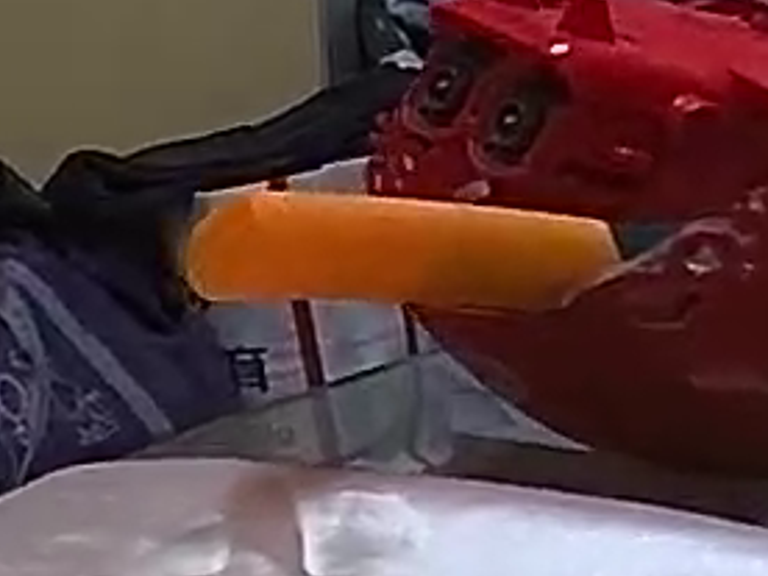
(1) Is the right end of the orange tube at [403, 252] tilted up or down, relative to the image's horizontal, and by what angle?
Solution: down by 4 degrees
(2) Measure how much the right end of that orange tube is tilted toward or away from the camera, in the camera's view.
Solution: away by 33 degrees
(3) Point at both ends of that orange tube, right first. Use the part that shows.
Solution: [622, 275] and [183, 244]
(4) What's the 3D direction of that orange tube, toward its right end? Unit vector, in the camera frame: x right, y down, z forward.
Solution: [0.85, 0.06, 0.53]
